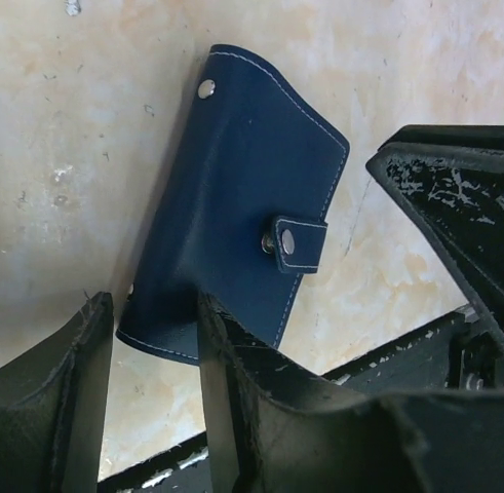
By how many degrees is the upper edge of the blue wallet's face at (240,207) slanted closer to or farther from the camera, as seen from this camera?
10 deg closer
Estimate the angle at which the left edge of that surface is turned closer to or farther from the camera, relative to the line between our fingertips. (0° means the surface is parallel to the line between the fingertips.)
33 deg closer
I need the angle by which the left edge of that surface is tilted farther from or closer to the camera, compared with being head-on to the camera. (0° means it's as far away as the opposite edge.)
44 deg closer
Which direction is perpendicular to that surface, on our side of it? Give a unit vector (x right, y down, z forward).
[0.71, 0.19, -0.68]
